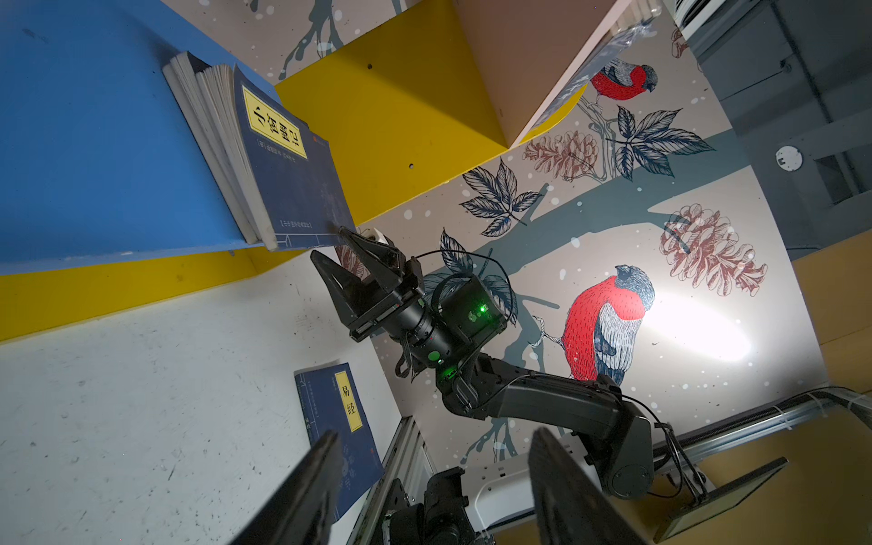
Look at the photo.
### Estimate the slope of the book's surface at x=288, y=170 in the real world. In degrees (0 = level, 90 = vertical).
6°

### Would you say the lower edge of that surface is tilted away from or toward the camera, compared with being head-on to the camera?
Toward

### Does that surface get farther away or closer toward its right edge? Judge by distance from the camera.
Farther away

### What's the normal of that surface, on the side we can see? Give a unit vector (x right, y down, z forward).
x=0.95, y=-0.30, z=-0.12

